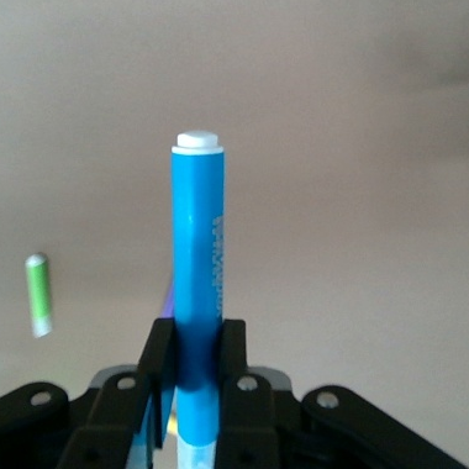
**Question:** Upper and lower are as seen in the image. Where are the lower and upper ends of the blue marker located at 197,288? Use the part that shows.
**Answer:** 195,468 and 200,131

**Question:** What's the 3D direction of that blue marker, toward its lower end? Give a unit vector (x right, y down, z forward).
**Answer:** [-0.03, 0.95, 0.30]

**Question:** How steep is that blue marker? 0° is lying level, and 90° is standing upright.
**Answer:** 21 degrees

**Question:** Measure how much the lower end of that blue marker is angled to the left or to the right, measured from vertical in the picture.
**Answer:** left by 1 degree

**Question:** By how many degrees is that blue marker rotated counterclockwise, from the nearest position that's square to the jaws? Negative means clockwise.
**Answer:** -2

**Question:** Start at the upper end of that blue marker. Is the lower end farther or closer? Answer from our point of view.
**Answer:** farther

